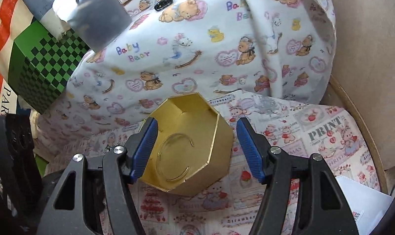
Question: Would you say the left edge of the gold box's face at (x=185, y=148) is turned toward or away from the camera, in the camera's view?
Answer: away

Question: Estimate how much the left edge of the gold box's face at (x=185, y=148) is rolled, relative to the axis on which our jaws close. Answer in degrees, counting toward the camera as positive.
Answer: -28

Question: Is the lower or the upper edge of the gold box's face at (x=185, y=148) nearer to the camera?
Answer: lower

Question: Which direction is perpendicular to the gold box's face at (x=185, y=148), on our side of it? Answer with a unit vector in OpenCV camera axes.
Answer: (-0.47, -0.51, -0.72)

